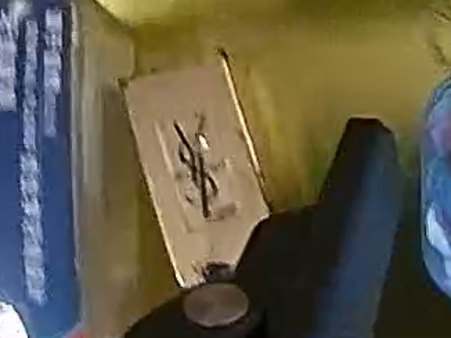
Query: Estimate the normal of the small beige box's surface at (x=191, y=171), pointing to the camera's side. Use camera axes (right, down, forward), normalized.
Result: x=-0.09, y=-0.07, z=-0.99
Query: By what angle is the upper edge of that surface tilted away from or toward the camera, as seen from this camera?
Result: away by 4 degrees
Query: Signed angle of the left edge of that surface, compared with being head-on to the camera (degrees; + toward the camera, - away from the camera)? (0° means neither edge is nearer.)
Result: -8
